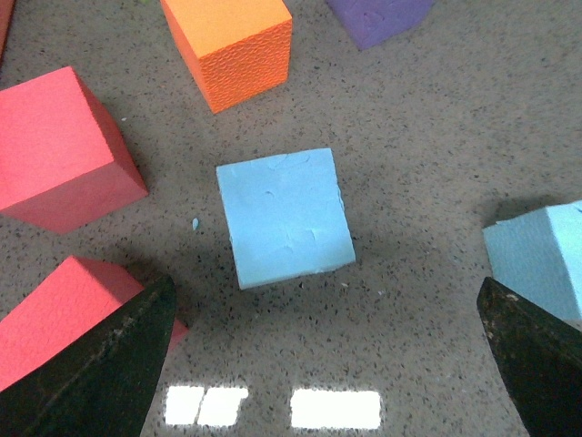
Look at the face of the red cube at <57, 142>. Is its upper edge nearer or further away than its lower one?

Further away

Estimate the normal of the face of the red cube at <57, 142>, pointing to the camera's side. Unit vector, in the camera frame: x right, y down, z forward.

x=0.08, y=-0.26, z=-0.96

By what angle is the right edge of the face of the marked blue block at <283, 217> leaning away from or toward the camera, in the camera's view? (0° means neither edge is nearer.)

Away from the camera by 4 deg

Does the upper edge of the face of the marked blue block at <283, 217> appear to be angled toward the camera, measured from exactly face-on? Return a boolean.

False

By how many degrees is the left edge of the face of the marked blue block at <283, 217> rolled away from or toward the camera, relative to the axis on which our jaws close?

Toward the camera by 4 deg

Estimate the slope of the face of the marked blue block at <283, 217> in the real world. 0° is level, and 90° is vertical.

0 deg

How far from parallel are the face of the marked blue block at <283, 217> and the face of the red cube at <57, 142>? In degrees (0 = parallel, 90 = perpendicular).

1 deg

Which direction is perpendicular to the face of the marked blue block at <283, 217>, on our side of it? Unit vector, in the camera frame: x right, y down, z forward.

x=0.09, y=-0.25, z=-0.96

